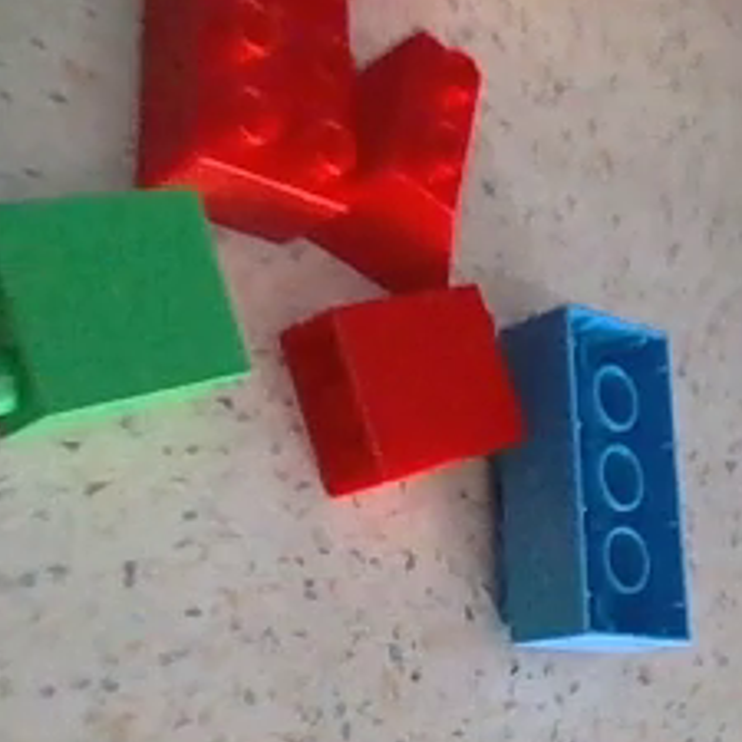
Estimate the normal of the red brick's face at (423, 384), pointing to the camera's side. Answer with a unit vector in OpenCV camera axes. (0.63, -0.24, -0.74)
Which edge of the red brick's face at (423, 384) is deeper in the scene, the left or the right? Right
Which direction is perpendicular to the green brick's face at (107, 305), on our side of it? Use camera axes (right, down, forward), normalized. (0.62, -0.27, -0.74)
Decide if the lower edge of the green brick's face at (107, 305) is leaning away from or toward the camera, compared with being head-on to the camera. Toward
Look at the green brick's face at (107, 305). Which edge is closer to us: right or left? Left
